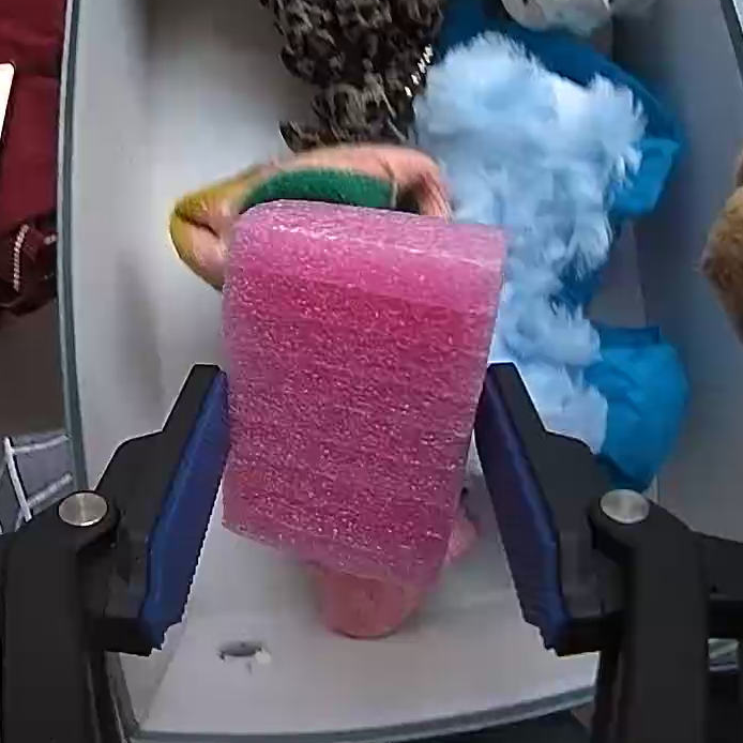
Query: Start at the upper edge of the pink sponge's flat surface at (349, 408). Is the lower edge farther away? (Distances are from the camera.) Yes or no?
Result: Yes
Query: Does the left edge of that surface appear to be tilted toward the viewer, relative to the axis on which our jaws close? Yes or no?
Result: No
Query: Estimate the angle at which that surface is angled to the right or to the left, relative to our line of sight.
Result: Left by 18°
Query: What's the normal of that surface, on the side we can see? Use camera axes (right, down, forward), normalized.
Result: [-0.24, 0.40, -0.88]
